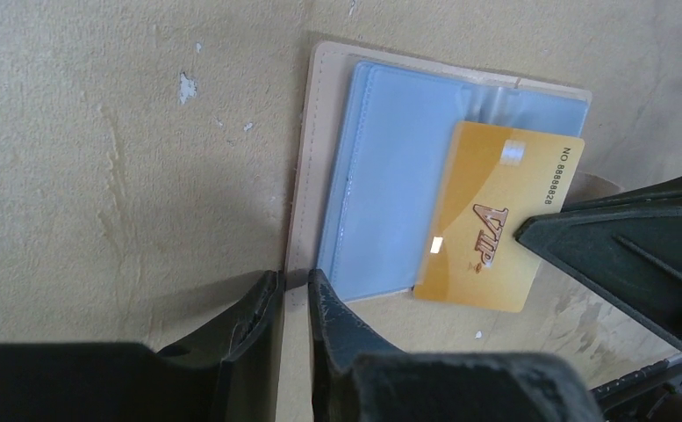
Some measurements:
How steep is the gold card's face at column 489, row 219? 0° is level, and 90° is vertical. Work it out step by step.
Normal (right, down, forward): [0.03, 0.32, -0.95]
Up: [0.48, 0.32, -0.82]
Result: 27°

